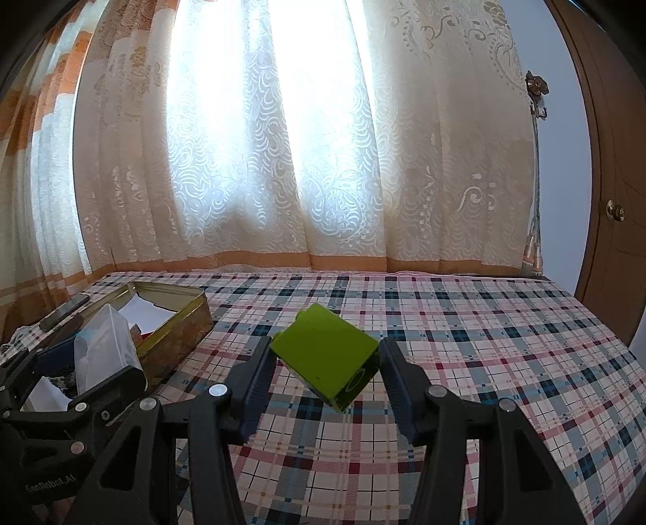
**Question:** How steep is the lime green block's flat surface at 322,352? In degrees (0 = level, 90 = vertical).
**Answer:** 27 deg.

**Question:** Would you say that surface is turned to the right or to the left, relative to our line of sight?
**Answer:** To the left.

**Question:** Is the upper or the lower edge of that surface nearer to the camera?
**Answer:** The lower edge.

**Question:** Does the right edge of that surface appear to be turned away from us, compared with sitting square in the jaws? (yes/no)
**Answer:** No.

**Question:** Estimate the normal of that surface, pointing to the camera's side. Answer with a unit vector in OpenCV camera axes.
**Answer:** [-0.17, -0.68, -0.71]

